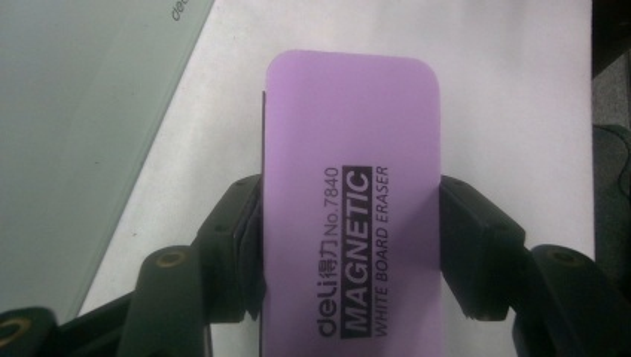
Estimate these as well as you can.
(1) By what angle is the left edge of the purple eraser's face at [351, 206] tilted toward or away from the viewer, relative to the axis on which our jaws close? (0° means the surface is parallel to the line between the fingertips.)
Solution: toward by 8 degrees
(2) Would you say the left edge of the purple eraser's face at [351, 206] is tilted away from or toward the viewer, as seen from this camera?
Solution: toward
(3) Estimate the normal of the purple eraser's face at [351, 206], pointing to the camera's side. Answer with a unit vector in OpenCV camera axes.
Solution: [0.14, -0.10, -0.99]
